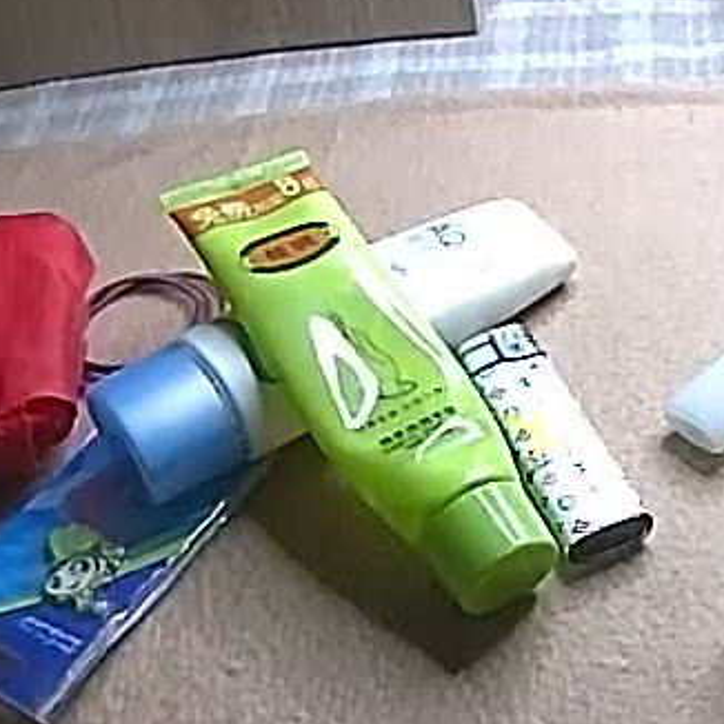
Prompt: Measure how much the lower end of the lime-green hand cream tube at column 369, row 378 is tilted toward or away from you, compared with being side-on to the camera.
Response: toward by 37°

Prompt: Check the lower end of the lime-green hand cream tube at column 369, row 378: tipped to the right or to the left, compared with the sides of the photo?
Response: right

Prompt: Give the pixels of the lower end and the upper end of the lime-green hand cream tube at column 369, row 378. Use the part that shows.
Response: column 526, row 598 and column 214, row 159

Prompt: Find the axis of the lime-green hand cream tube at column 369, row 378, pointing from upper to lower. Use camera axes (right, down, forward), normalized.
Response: (0.47, 0.65, -0.60)

